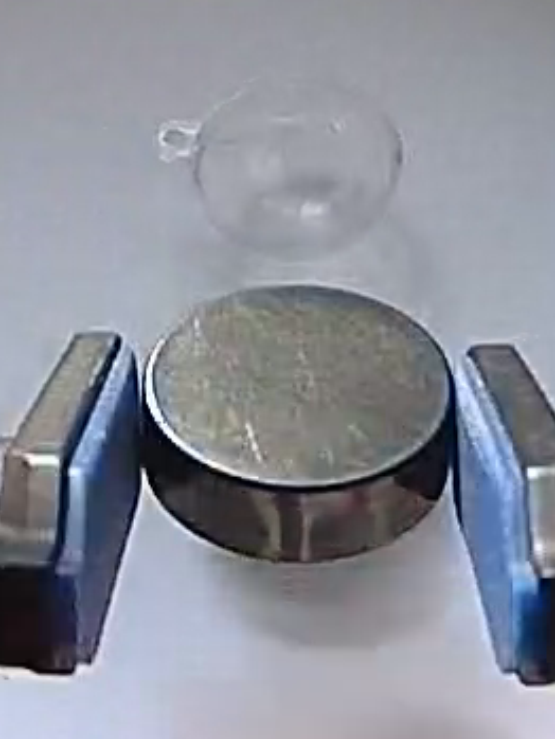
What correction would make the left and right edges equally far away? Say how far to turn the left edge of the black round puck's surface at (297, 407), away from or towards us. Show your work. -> Normal (right, down, forward): (-0.09, -0.63, -0.77)
Result: Turn it 6 deg towards us.
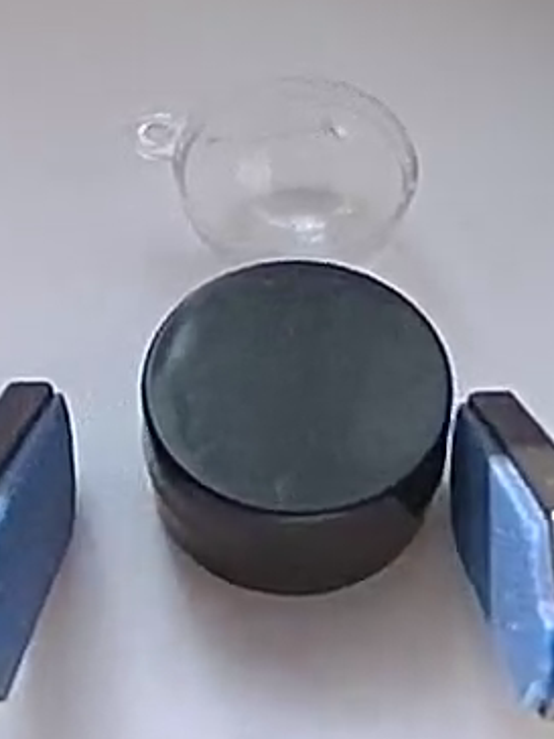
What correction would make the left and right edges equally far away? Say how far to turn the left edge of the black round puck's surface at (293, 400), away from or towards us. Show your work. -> Normal (right, down, forward): (-0.03, -0.54, -0.84)
Result: Turn it 2 deg towards us.
